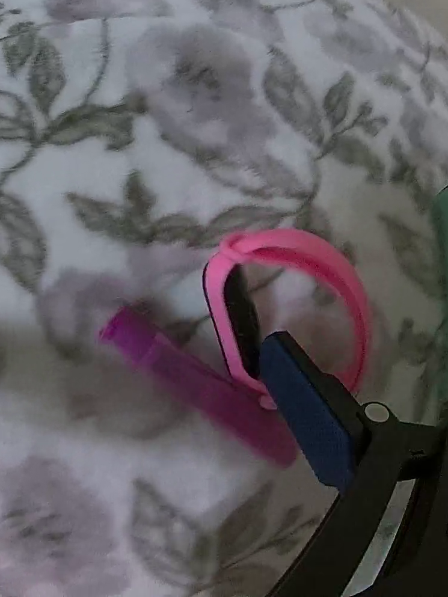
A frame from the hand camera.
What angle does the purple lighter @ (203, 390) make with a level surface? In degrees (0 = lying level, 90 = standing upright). 6°
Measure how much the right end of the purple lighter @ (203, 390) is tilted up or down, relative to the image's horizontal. 36° down
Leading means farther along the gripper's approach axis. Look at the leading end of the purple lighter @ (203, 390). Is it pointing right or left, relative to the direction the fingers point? left
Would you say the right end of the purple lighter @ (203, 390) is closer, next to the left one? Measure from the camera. nope
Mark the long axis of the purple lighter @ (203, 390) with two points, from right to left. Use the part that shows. (298, 455) and (110, 320)
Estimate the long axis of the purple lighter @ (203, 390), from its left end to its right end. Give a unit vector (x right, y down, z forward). x=0.75, y=0.60, z=0.27
